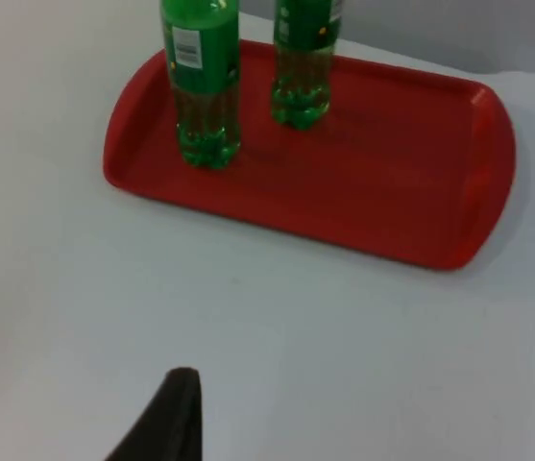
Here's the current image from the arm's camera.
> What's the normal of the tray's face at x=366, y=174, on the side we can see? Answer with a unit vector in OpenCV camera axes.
(0.02, -0.62, -0.78)
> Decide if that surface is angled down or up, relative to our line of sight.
up
